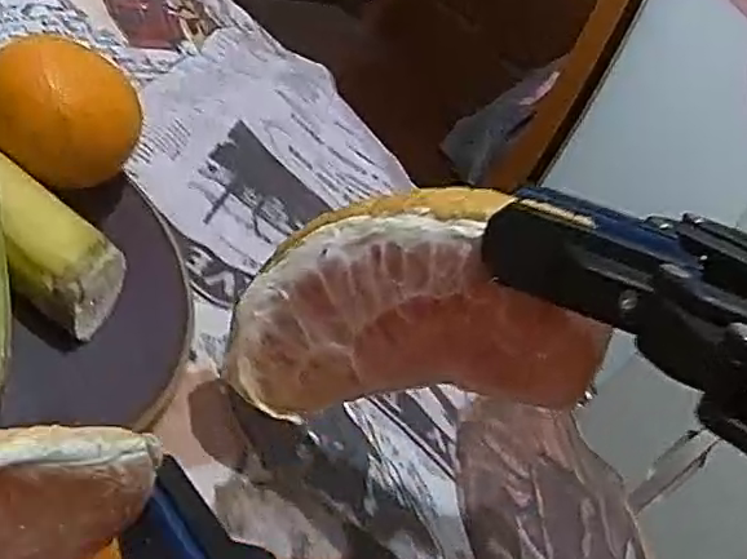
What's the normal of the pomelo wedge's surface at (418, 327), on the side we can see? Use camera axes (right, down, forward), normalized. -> [-0.15, 0.56, -0.81]
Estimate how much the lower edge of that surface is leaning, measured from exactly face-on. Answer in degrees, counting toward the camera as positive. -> -37
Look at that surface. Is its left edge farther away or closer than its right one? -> Farther away.
